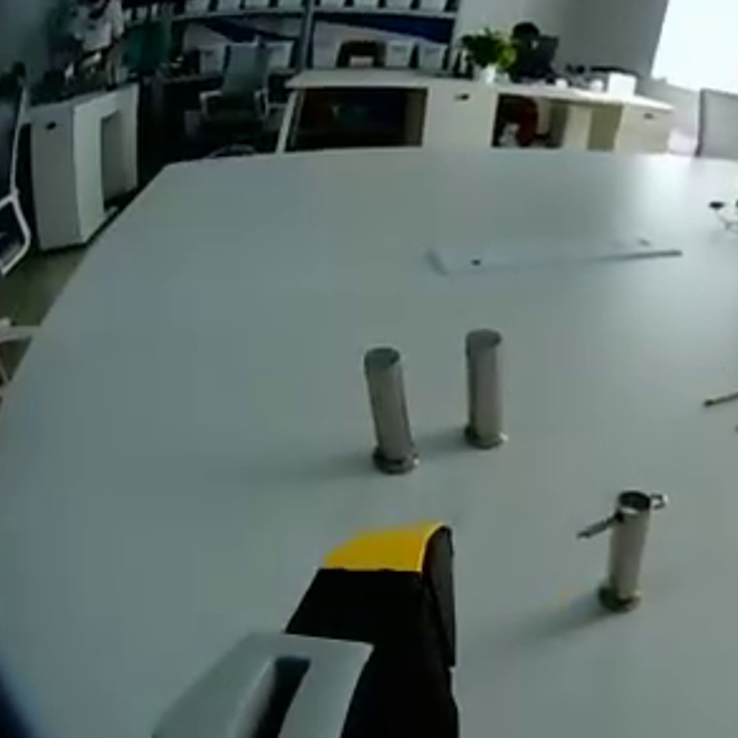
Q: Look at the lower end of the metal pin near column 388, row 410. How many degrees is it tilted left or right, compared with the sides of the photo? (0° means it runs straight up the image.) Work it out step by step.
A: Ends: lower column 399, row 472; upper column 381, row 347
Result: 8° right
